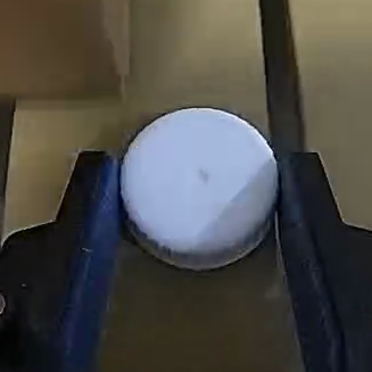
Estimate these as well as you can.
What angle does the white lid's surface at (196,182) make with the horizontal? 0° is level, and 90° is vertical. 4 degrees
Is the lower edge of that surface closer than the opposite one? yes
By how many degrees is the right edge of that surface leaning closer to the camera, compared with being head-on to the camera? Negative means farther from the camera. -2
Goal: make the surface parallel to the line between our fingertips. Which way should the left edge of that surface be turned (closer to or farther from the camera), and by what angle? turn it farther from the camera by 2 degrees
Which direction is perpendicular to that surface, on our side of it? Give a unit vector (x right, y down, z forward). x=0.02, y=-0.30, z=-0.95
